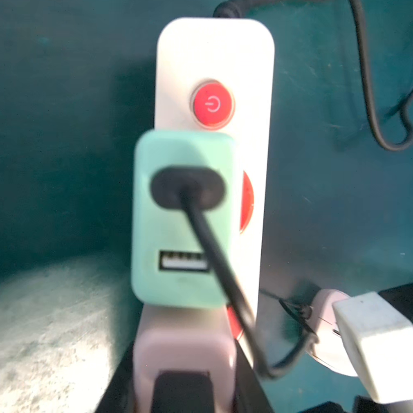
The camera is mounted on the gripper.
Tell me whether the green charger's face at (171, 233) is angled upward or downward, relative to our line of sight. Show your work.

Normal (right, down, forward): x=0.05, y=0.20, z=-0.98
Result: down

